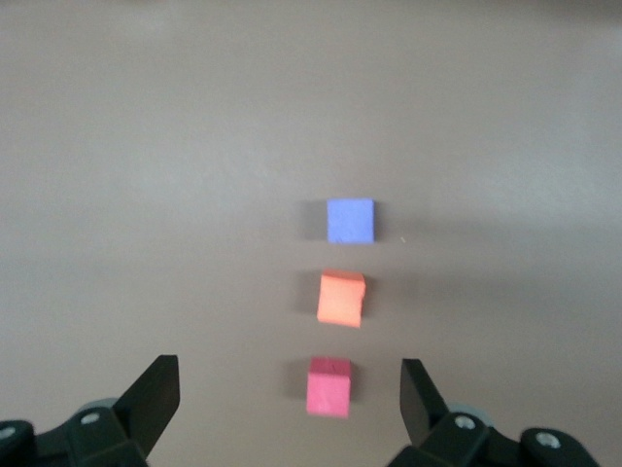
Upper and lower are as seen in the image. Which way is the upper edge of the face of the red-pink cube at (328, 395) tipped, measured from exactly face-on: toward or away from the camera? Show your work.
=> Normal (right, down, forward): (-0.05, 0.09, -0.99)
Result: toward the camera
